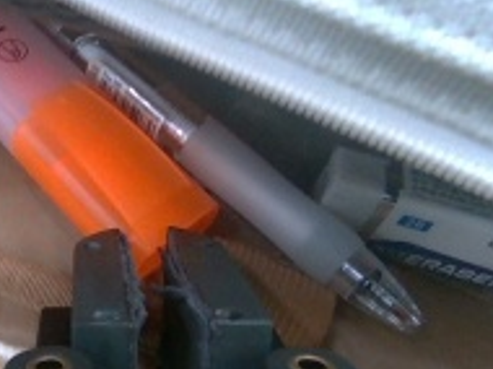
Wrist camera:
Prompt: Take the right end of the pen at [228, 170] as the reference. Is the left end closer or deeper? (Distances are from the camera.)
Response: Deeper

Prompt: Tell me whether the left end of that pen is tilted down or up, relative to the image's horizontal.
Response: Up

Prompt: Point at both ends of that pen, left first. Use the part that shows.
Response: [50, 27] and [420, 325]

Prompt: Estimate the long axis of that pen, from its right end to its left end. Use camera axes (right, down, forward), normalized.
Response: [-0.76, -0.63, 0.19]

